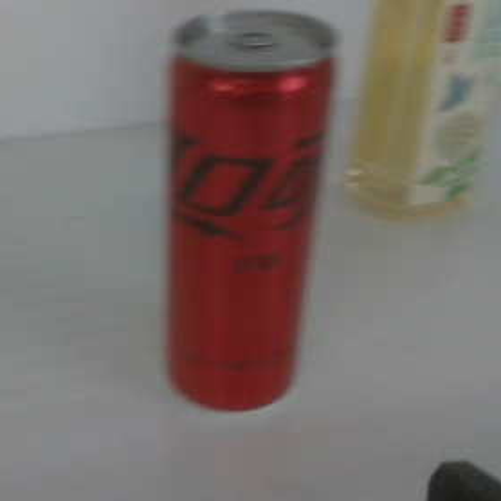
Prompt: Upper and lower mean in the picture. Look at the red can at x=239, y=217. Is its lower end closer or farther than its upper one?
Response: Farther

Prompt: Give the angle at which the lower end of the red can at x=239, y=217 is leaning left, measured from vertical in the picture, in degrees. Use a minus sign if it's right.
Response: 5

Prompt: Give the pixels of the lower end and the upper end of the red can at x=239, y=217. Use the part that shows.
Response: x=222, y=410 and x=258, y=9

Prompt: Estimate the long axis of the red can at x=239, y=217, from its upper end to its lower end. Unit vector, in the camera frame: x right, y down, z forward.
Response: [-0.08, 0.83, 0.56]

